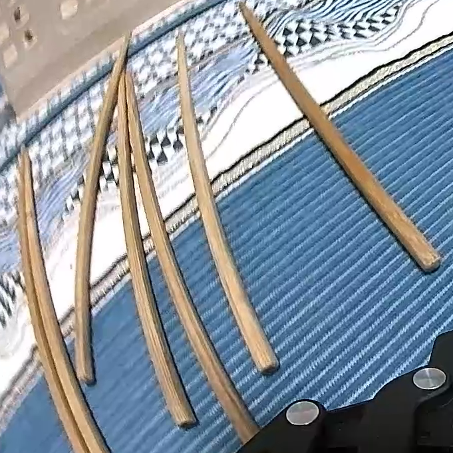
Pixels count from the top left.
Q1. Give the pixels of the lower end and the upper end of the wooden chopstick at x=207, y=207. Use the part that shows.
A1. x=270, y=372 and x=179, y=32

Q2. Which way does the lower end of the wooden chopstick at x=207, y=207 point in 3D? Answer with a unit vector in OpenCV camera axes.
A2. [0.25, 0.70, -0.67]

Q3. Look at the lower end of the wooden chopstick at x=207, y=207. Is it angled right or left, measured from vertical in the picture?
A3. right

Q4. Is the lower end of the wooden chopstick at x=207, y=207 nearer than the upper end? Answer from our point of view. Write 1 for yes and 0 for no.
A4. 1

